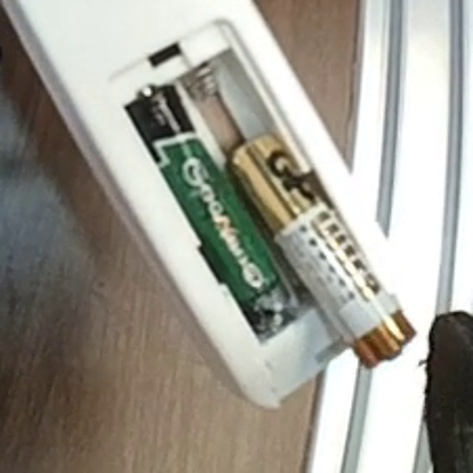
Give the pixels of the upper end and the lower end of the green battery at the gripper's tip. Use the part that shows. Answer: (x=147, y=88) and (x=281, y=328)
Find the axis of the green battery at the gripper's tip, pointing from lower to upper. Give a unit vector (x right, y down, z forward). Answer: [-0.47, -0.85, -0.23]
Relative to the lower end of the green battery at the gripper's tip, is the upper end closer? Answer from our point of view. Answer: yes
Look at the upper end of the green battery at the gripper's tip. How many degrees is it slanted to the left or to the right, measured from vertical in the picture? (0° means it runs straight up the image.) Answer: to the left by 29 degrees
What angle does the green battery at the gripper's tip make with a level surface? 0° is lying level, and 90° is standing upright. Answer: 9 degrees
